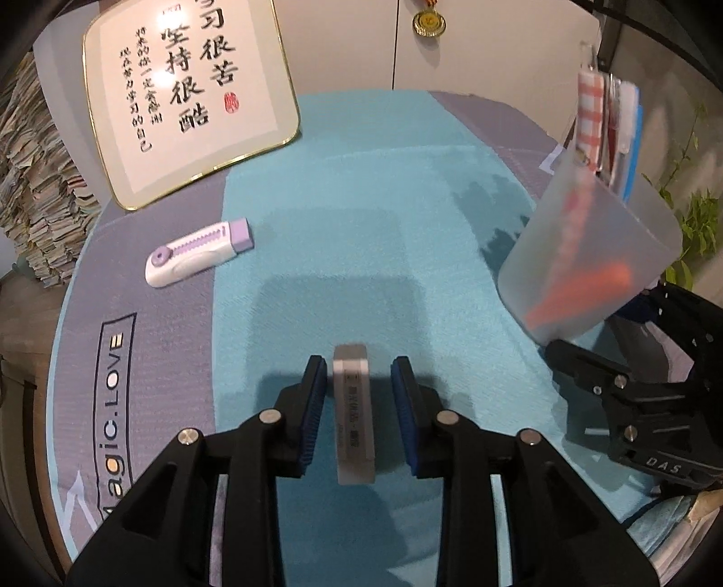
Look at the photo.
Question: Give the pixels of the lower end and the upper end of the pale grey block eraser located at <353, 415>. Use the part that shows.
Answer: <357, 485> and <349, 344>

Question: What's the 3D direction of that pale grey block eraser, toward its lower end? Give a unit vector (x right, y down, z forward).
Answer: (0.06, 0.87, -0.50)

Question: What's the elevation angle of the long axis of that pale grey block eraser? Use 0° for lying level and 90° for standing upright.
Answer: 0°

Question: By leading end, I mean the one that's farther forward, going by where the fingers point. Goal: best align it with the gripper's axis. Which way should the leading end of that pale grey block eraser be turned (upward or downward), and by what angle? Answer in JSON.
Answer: {"turn": "down", "degrees": 45}

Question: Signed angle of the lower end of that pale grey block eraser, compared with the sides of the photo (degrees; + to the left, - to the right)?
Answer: -3

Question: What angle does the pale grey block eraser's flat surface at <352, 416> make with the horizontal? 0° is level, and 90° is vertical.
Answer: 2°

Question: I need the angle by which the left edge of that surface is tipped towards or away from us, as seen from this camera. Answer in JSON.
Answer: {"direction": "towards", "degrees": 1}

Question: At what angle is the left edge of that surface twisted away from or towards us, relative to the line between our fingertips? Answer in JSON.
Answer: {"direction": "towards", "degrees": 2}

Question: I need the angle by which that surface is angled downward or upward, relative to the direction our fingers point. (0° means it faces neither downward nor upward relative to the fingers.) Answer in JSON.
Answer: {"direction": "up", "degrees": 45}

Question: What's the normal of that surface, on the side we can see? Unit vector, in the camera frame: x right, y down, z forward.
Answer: (0.04, -0.50, -0.87)

